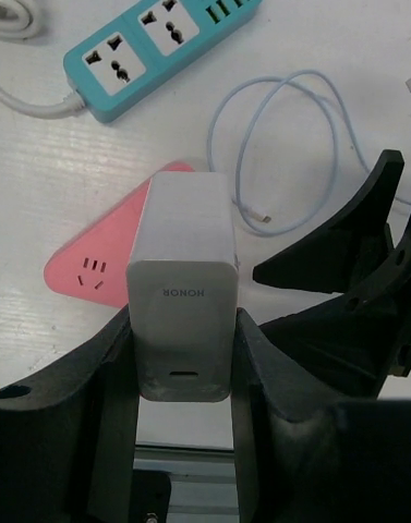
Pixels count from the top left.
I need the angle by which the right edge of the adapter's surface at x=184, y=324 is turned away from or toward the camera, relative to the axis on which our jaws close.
Away by 3 degrees

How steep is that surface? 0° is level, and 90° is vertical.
27 degrees

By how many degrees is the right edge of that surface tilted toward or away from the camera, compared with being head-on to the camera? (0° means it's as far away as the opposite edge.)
0 degrees

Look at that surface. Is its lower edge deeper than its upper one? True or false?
True

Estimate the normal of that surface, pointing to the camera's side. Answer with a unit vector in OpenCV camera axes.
x=0.04, y=0.53, z=-0.85

